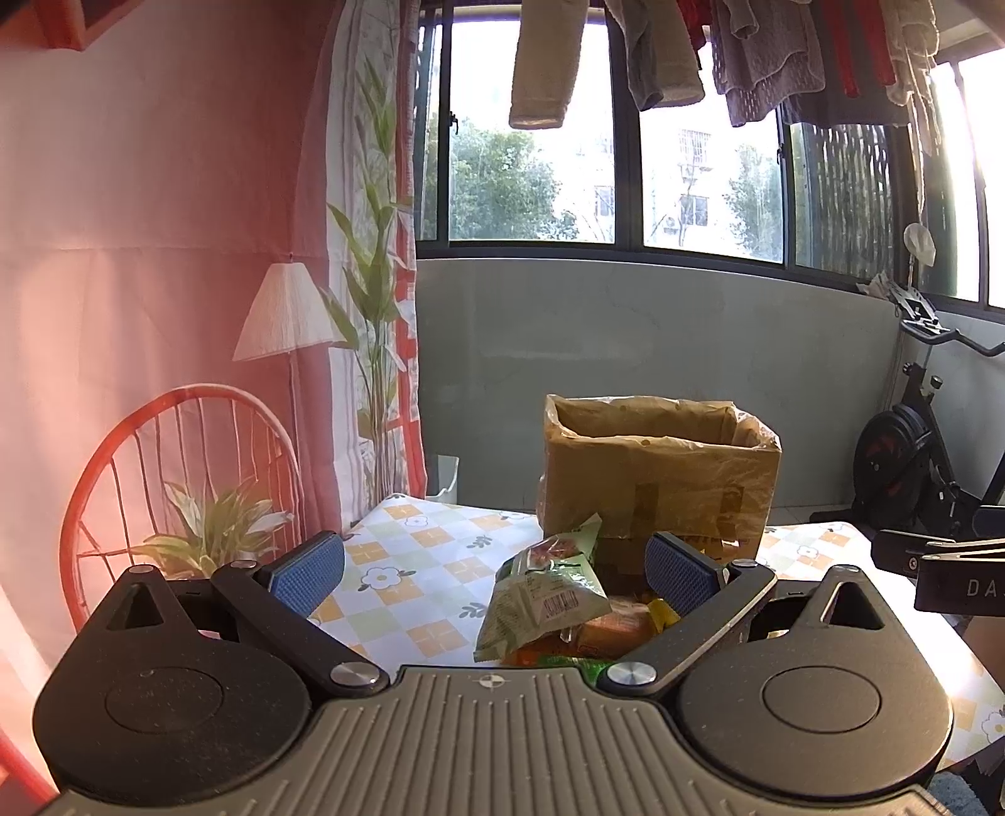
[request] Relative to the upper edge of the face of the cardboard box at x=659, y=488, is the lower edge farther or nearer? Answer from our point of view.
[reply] Farther.
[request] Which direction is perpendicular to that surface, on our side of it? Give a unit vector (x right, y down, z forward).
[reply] (-0.14, 0.22, -0.96)
